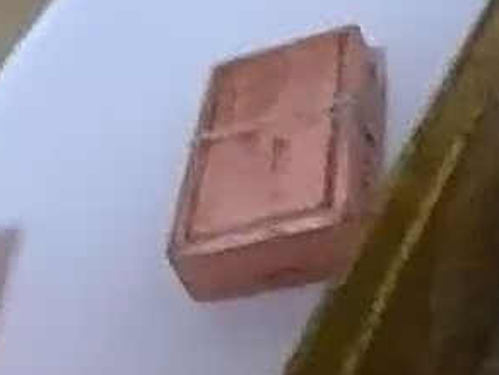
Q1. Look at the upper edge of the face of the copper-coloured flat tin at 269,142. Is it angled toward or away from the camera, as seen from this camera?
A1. Away from the camera

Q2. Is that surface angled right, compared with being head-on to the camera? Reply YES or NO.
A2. NO

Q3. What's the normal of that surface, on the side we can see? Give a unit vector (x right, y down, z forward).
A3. [-0.38, -0.72, -0.58]

